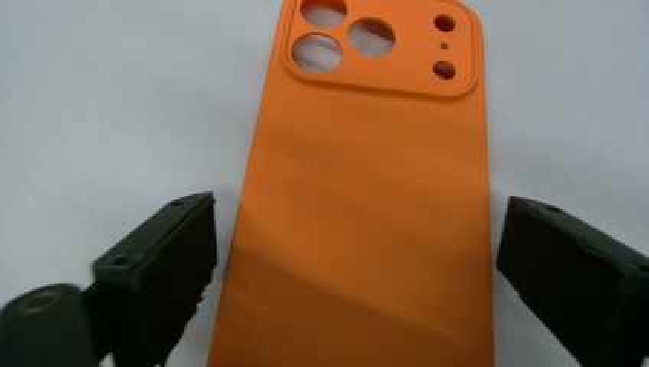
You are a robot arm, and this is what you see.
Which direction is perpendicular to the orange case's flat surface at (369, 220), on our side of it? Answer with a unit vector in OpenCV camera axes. [0.05, -0.28, -0.96]
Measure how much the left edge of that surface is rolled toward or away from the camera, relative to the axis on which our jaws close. 2° toward
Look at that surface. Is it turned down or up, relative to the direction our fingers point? up
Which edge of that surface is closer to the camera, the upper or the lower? lower
